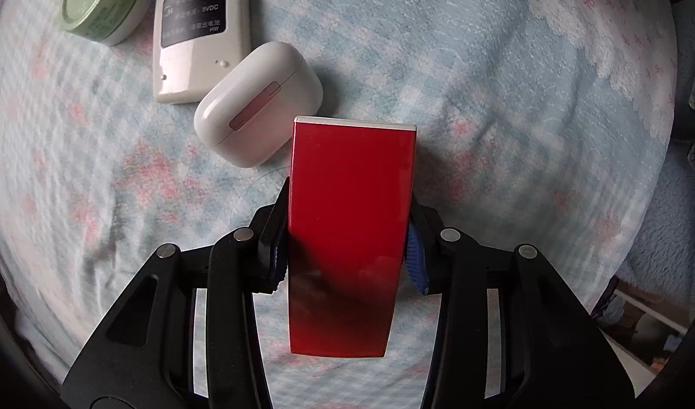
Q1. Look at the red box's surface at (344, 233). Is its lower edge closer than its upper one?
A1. No.

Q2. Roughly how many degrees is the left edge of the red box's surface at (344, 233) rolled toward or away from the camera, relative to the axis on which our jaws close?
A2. Toward the camera by 2°.

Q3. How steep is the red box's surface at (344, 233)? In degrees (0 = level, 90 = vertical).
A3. 3°.

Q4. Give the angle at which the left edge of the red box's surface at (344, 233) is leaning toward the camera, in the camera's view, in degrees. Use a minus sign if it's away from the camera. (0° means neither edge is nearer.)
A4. 2

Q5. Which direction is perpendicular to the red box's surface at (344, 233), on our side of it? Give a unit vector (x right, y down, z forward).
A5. (0.04, 0.26, -0.97)

